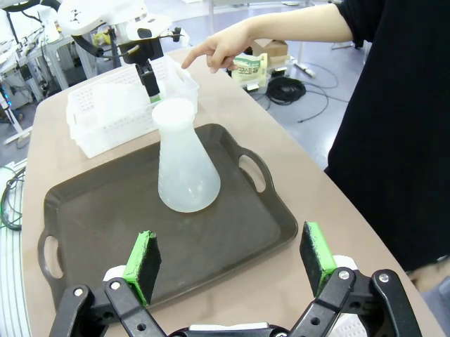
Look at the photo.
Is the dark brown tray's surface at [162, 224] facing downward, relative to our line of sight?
No.
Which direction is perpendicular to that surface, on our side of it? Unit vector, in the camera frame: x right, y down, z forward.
x=-0.04, y=-0.63, z=-0.77
